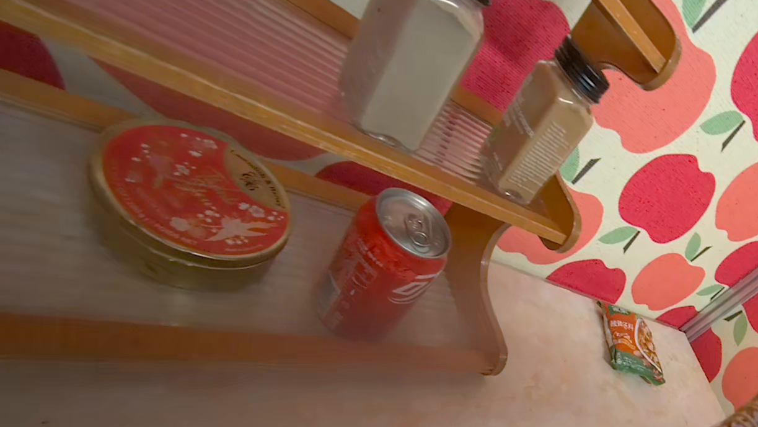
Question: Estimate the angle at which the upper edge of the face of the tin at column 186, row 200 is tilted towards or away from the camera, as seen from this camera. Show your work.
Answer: Normal (right, down, forward): (0.45, -0.59, -0.67)
Result: 38° away.

